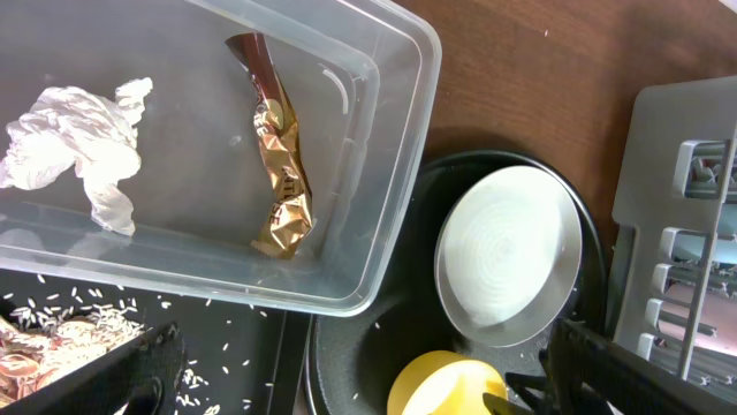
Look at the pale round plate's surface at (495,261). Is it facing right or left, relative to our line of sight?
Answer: Right
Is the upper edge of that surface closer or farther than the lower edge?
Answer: Closer
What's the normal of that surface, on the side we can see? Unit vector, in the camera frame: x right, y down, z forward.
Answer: (0.38, 0.12, -0.92)
